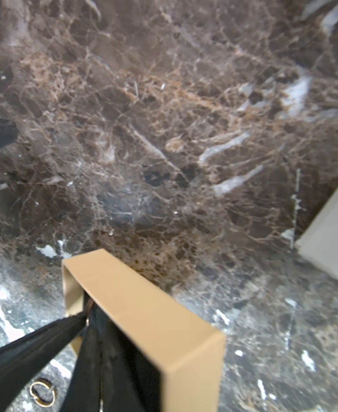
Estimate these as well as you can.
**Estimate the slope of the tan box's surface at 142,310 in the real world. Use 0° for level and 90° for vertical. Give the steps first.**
Normal (right, down, forward): x=0.01, y=-0.98, z=-0.20
Up: x=-0.01, y=0.15, z=-0.99
Result: 87°

